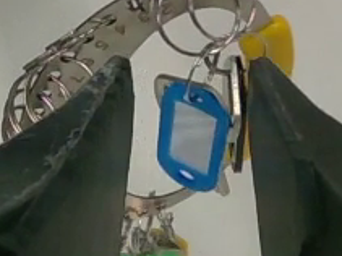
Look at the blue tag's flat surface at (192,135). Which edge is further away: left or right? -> left
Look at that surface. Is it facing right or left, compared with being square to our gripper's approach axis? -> left
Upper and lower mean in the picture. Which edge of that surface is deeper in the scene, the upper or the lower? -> lower
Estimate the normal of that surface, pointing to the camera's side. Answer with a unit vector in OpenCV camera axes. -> (-0.47, 0.54, -0.70)
